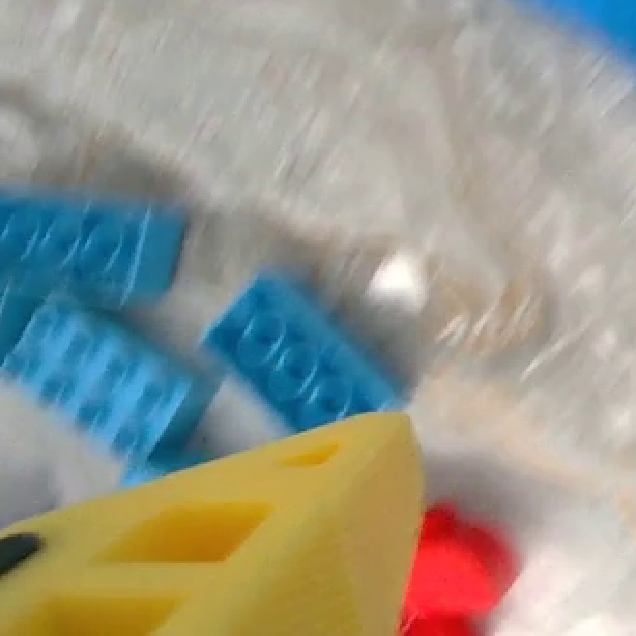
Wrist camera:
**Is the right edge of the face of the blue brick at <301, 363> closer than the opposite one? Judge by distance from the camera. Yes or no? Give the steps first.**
Normal (right, down, forward): x=-0.45, y=0.04, z=-0.89
Result: Yes

